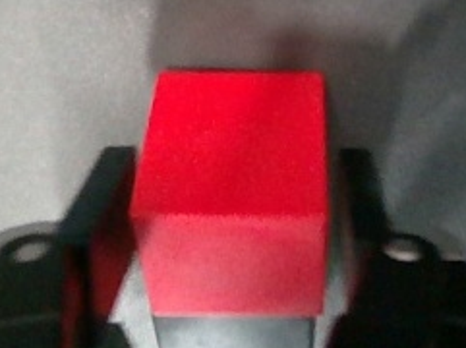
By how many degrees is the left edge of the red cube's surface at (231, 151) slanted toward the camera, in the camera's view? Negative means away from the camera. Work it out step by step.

Normal (right, down, forward): [-0.05, -0.55, -0.83]
Result: -4

